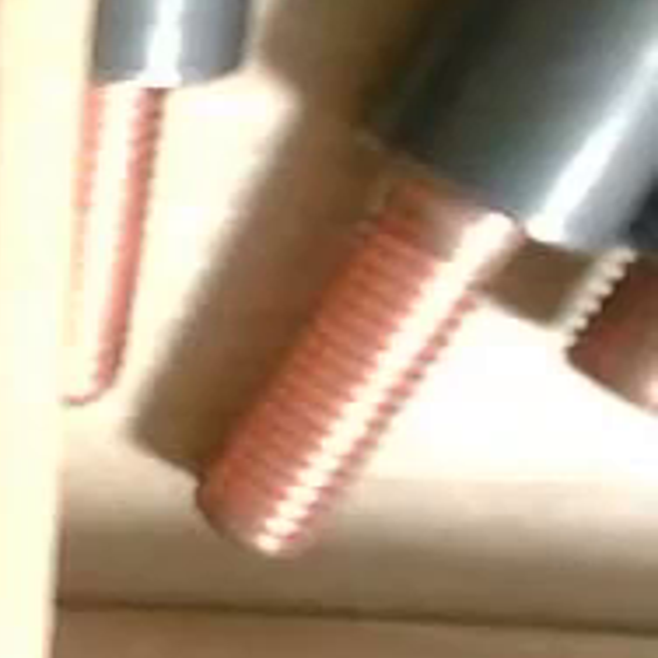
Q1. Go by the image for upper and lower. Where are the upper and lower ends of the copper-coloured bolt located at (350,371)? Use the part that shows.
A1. (469,197) and (234,539)

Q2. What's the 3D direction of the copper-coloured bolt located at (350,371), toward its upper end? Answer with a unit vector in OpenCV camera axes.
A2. x=0.51, y=-0.82, z=-0.27

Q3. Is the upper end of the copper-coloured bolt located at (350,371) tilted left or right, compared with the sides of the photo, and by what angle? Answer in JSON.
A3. {"direction": "right", "degrees": 35}

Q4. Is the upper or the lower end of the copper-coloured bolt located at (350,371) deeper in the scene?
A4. Lower

